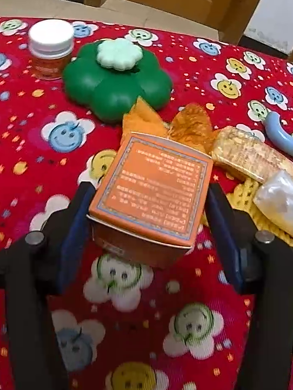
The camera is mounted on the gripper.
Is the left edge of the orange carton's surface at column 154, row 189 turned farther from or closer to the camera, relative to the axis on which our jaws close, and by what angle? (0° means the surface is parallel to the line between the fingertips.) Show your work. Normal (right, down, forward): [0.12, -0.44, -0.89]
Line between the fingertips: [1.00, 0.01, -0.01]
Result: closer by 8 degrees
